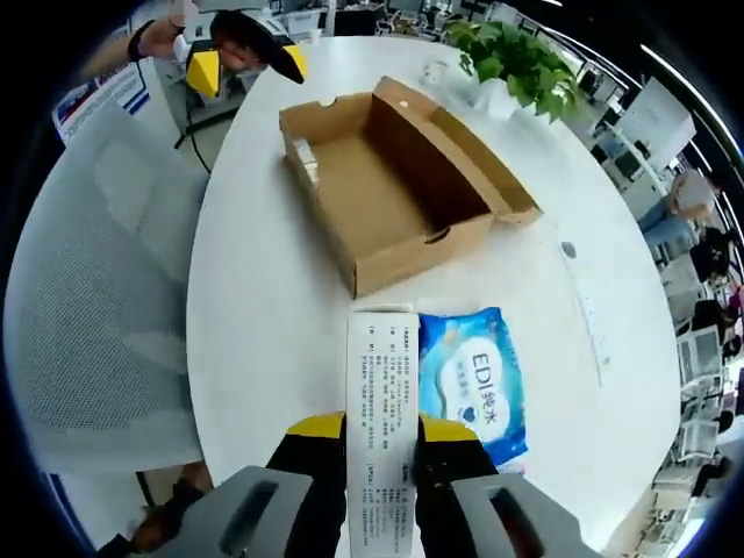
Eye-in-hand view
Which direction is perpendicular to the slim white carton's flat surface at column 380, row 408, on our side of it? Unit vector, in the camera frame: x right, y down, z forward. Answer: (0.04, -0.39, -0.92)
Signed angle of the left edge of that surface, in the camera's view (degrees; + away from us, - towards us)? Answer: -4
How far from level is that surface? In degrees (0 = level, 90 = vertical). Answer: 2°
